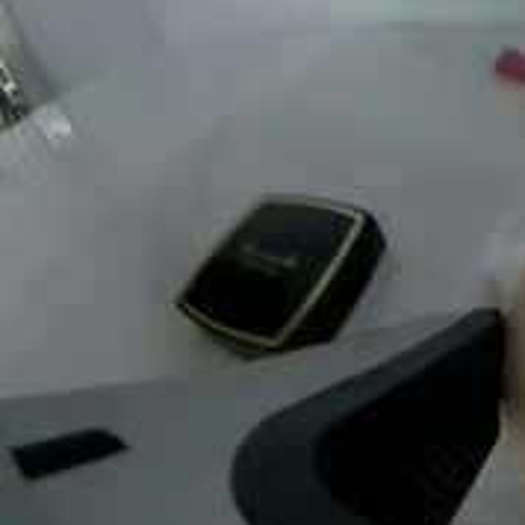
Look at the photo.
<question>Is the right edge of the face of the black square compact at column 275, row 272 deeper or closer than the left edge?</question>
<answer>Closer</answer>
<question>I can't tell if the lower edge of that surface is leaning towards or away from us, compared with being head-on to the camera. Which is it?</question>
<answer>Towards</answer>
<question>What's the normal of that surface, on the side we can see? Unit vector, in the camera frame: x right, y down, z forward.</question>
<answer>(-0.51, -0.60, -0.62)</answer>
